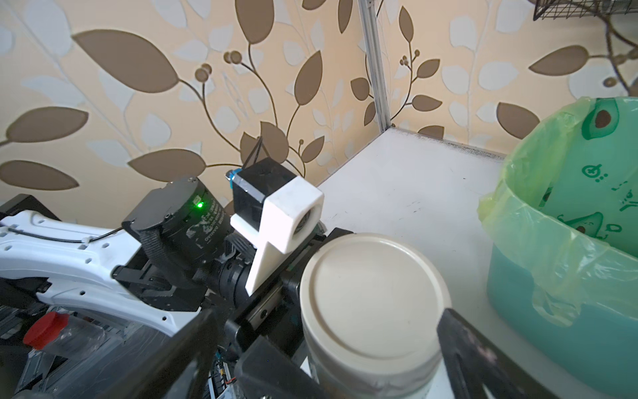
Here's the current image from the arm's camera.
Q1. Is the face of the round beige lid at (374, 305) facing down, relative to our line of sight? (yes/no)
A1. no

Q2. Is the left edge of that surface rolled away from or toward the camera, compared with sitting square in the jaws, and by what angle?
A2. 3 degrees away

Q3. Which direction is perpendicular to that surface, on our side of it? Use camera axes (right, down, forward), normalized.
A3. x=-0.07, y=-0.77, z=-0.64

